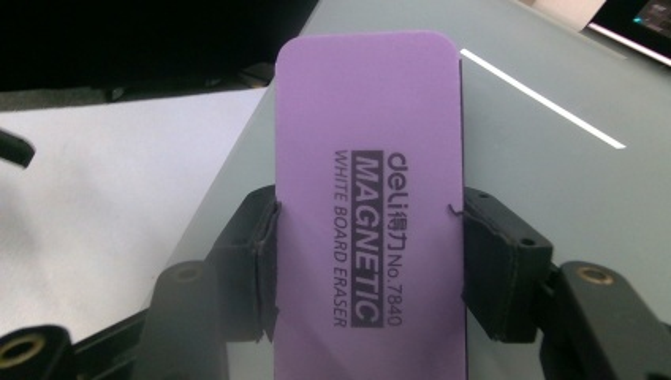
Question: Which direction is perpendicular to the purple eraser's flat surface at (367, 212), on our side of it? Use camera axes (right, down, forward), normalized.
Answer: (-0.10, -0.02, -0.99)

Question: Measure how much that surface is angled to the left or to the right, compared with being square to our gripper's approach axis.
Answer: 7 degrees to the left

